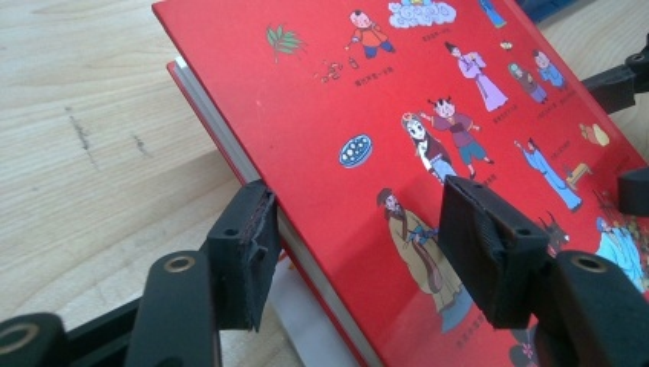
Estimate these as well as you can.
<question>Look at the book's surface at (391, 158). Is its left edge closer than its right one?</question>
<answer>Yes.</answer>
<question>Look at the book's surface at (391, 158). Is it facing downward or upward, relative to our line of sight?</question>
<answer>Upward.</answer>
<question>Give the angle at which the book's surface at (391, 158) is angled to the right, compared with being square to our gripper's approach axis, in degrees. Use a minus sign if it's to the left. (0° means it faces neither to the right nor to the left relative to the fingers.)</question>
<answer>22</answer>
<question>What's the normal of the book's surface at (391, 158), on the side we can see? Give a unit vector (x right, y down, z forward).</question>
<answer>(0.31, -0.29, -0.90)</answer>
